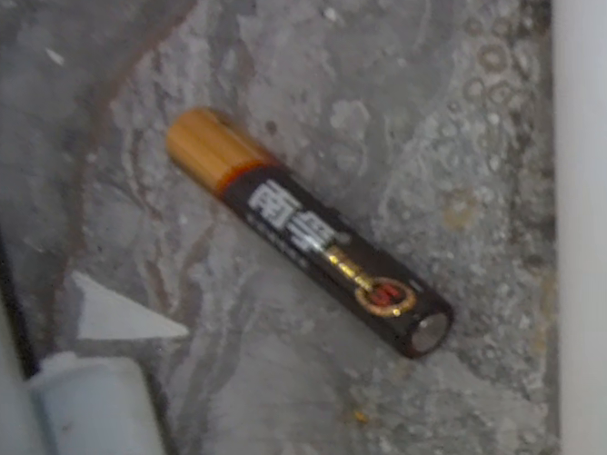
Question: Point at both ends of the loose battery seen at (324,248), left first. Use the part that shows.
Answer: (173,122) and (441,346)

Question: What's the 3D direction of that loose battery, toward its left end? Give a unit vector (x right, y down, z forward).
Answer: [-0.61, -0.53, 0.59]

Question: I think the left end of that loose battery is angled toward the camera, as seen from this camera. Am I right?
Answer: nope

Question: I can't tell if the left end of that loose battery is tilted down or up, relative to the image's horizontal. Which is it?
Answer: up

